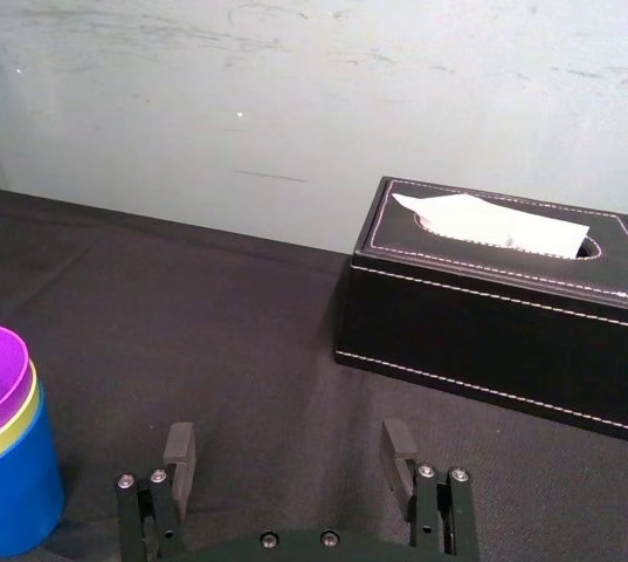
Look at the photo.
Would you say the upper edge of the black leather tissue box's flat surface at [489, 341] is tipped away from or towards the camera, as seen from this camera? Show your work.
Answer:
Normal (right, down, forward): (-0.26, 0.54, -0.80)
Result: towards the camera
